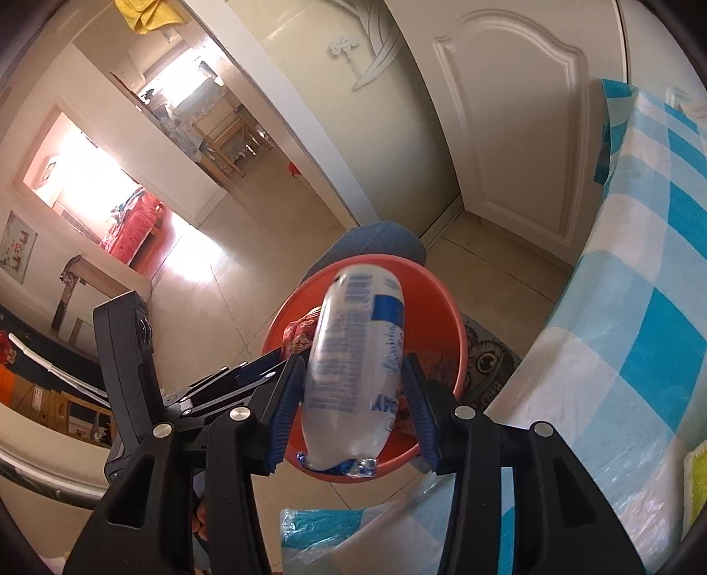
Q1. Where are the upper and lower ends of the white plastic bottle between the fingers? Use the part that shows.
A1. [370, 264] and [336, 473]

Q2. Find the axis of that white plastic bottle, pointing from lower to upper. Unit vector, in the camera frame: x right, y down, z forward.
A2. [0.15, -0.87, 0.47]

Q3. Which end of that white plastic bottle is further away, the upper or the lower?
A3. The upper end.

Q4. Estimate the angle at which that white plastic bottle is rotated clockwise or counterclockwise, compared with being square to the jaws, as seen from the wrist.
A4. 12° clockwise.

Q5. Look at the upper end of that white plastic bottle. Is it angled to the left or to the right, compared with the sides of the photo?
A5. To the right.

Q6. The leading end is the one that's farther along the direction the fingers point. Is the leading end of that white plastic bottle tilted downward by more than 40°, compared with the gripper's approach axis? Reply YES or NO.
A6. NO

